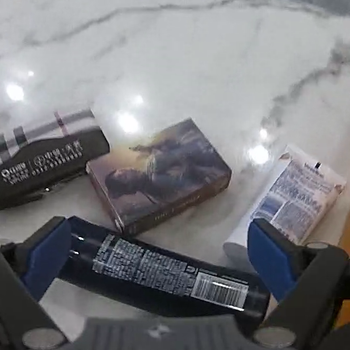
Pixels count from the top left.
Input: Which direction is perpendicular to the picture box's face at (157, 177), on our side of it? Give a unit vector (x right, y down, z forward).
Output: [0.05, -0.53, -0.85]
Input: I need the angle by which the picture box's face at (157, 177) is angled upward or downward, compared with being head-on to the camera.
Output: 31 degrees up.
